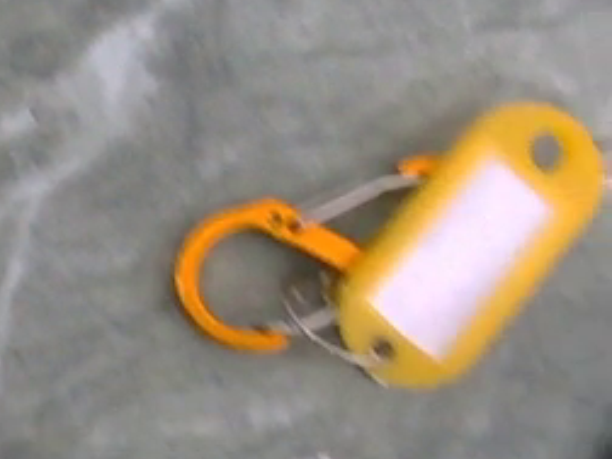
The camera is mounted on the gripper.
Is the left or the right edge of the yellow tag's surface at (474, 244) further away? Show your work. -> Normal (right, down, forward): (0.44, -0.06, -0.90)
Result: the right edge
